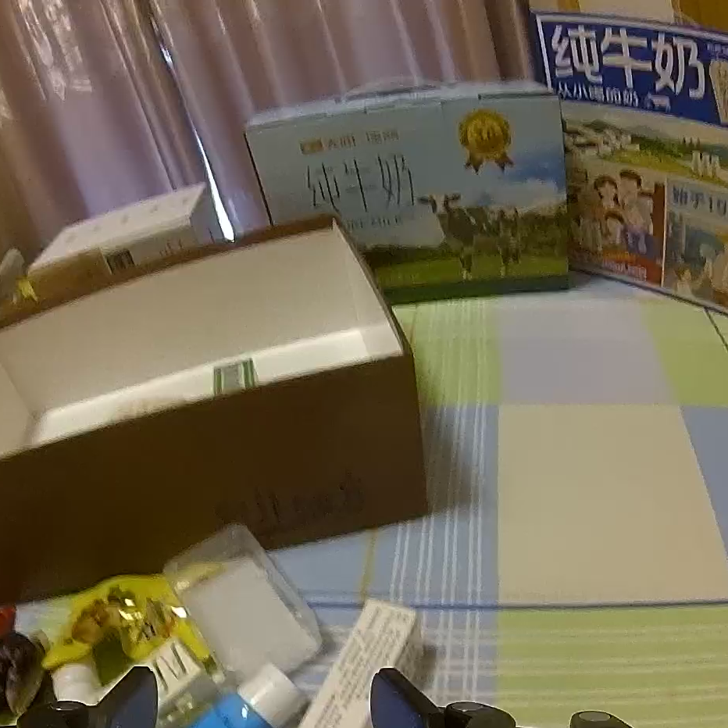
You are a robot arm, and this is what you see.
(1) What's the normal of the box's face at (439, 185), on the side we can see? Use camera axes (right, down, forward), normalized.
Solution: [0.01, 0.55, -0.83]
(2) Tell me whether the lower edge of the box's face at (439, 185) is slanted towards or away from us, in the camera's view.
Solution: Away.
